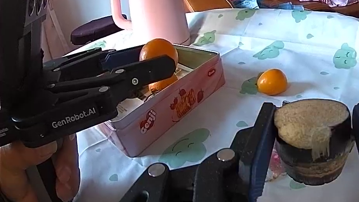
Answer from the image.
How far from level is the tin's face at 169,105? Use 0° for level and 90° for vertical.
87 degrees
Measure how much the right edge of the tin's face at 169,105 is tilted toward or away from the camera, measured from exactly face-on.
39 degrees away
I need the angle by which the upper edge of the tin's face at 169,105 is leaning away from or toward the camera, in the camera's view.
15 degrees toward
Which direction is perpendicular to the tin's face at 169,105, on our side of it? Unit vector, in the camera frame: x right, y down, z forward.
(0.65, 0.18, -0.74)
